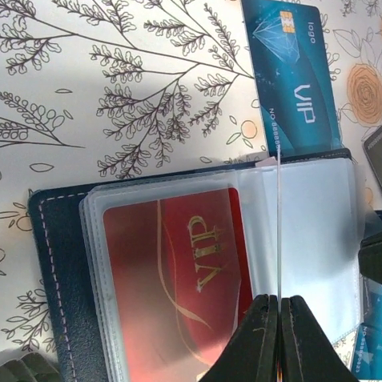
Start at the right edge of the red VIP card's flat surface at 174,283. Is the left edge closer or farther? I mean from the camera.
Closer
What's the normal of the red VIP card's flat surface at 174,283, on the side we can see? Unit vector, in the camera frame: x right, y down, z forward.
[0.40, -0.01, -0.92]
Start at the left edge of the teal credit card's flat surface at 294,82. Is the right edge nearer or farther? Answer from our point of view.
Farther
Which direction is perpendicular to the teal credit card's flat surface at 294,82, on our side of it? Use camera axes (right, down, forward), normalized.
[0.40, -0.02, -0.92]
